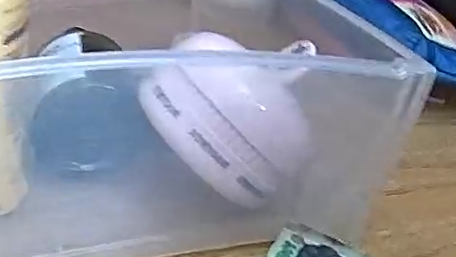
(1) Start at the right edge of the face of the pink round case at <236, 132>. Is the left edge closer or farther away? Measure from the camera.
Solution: closer
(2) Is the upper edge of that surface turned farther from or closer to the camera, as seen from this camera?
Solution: closer
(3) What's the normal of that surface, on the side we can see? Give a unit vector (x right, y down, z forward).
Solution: (0.41, 0.57, -0.71)
